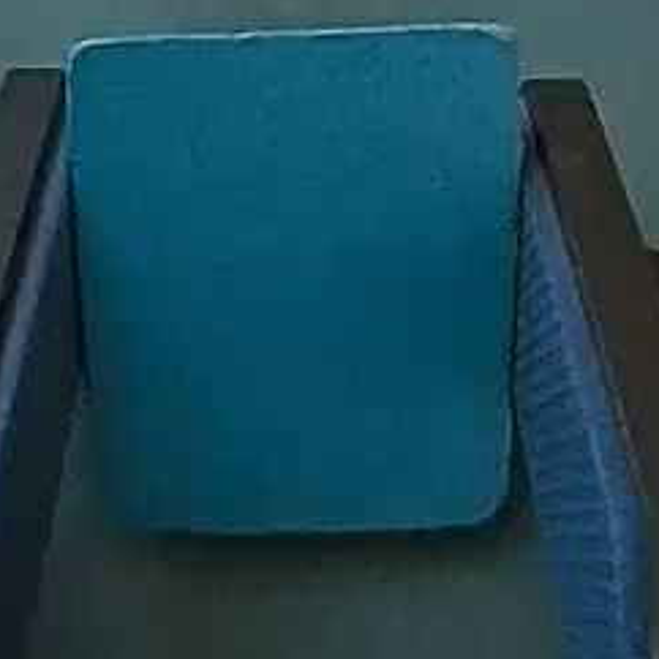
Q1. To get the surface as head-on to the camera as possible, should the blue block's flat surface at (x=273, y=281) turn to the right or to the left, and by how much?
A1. turn it 2° to the right

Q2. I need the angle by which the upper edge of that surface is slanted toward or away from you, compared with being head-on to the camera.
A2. 25° toward me

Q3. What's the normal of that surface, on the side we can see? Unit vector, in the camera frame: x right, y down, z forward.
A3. [0.00, 0.45, -0.89]

